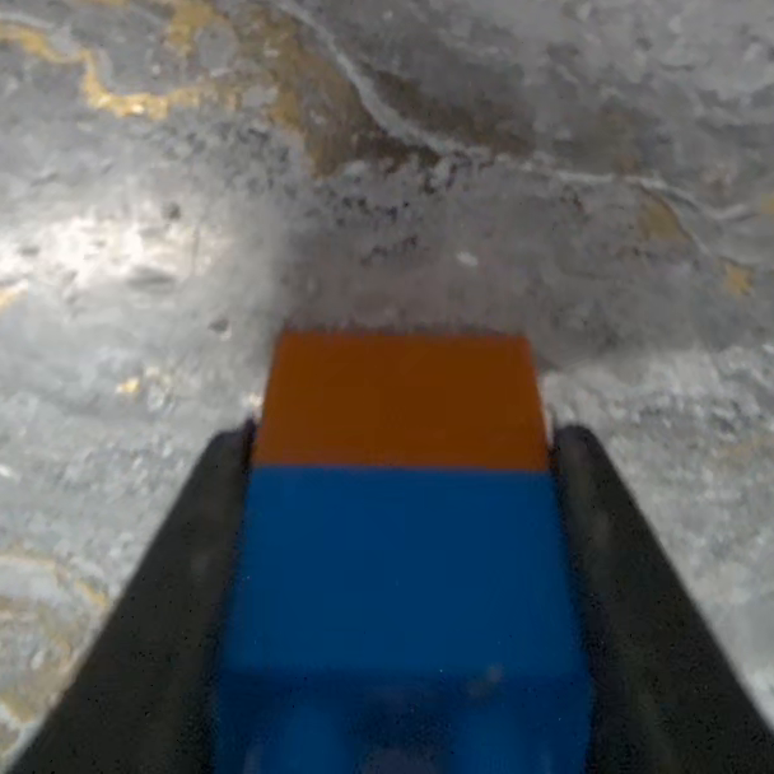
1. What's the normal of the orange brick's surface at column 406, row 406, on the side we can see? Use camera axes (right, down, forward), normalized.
(0.05, -0.69, -0.72)
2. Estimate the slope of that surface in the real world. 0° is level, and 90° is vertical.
86 deg.
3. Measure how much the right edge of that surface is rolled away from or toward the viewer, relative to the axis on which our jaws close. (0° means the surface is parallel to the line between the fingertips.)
Away by 3 deg.
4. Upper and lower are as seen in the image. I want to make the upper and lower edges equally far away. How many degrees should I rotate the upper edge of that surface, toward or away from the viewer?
Turn it toward the viewer by 43 deg.
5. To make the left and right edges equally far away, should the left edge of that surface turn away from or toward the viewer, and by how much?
Turn it away from the viewer by 5 deg.
